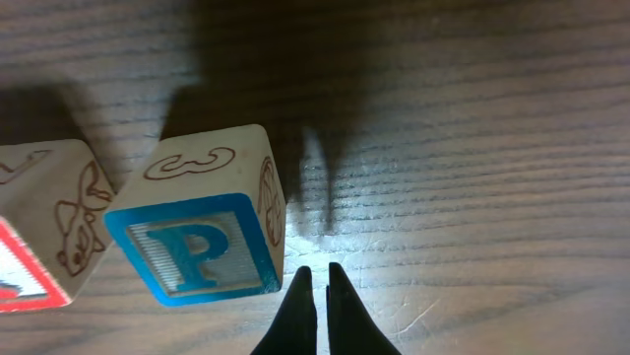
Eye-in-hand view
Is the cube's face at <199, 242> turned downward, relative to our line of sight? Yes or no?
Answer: yes
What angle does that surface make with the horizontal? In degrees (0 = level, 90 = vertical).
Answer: 2 degrees
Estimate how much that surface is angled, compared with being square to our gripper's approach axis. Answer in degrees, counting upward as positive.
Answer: -6
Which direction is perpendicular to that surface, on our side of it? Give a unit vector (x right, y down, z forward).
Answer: [0.05, 0.52, -0.85]
